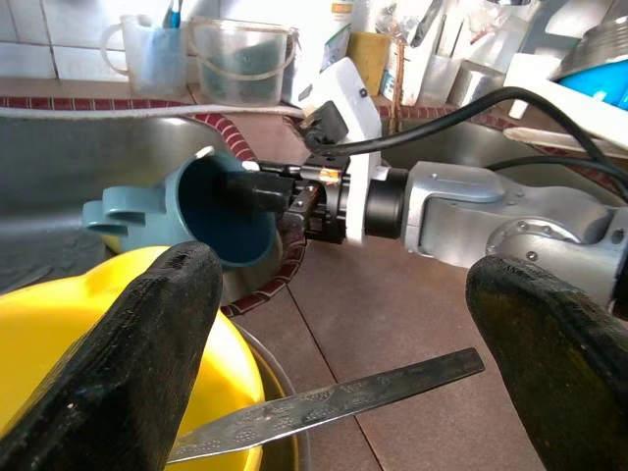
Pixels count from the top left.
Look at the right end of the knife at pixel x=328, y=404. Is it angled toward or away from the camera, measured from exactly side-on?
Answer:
toward the camera
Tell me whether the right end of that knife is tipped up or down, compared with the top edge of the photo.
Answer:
up
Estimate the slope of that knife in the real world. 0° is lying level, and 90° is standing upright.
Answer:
28°
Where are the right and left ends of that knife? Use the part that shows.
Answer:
x=480, y=358 and x=167, y=451
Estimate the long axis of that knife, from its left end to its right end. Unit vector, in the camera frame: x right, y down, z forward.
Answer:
(0.94, -0.32, -0.09)
